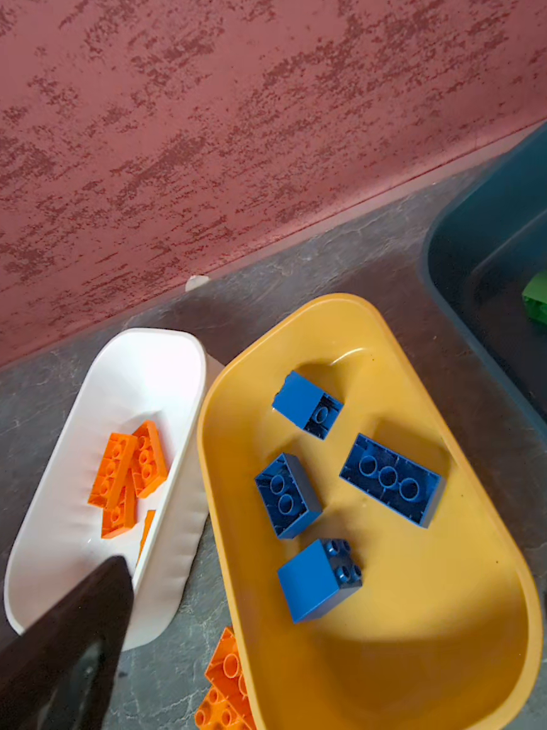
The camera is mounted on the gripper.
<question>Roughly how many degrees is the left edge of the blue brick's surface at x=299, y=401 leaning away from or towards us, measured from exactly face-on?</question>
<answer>away by 37°</answer>
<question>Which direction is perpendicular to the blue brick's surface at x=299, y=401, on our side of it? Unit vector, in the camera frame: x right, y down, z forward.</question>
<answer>(-0.62, -0.35, -0.70)</answer>
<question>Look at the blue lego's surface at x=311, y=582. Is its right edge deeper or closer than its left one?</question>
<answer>closer</answer>
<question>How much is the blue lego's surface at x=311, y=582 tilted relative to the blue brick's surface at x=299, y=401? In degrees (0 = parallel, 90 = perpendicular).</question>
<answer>3°</answer>
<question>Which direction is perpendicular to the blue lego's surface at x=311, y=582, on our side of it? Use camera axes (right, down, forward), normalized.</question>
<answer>(-0.59, -0.31, -0.74)</answer>
